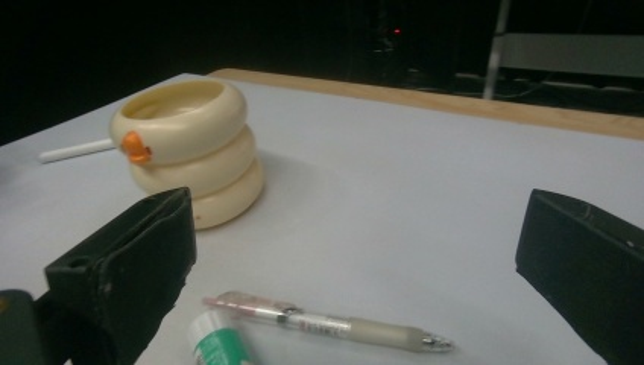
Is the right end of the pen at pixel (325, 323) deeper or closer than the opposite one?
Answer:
closer
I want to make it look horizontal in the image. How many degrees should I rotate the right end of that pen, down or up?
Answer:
turn it up by 12°
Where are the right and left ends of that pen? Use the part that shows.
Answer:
(453, 349) and (204, 297)
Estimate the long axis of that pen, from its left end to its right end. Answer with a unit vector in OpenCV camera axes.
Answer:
(0.95, 0.07, -0.30)
